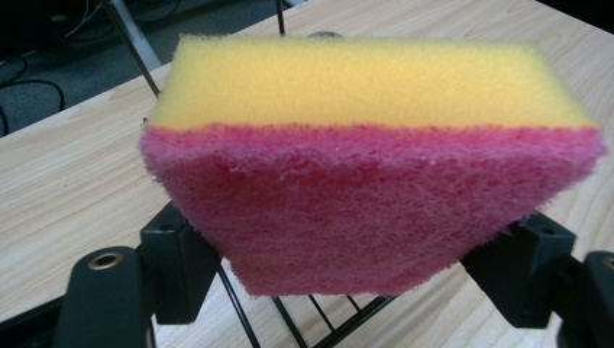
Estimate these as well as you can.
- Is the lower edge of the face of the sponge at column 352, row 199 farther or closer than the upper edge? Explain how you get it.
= Normal (right, down, forward): [0.01, 0.86, -0.50]
Result: Farther.
